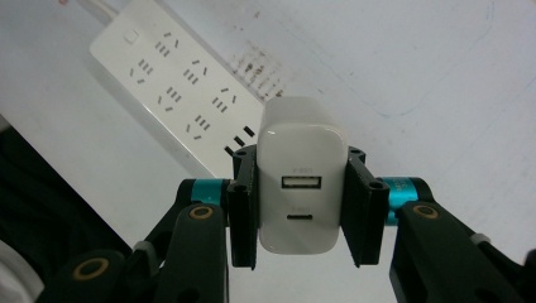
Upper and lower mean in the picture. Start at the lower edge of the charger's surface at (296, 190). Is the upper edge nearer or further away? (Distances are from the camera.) Nearer
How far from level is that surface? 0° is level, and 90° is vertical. 19 degrees
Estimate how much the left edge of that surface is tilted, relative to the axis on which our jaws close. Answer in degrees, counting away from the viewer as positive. 0
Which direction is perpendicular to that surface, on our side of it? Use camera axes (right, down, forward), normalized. [0.00, 0.31, -0.95]
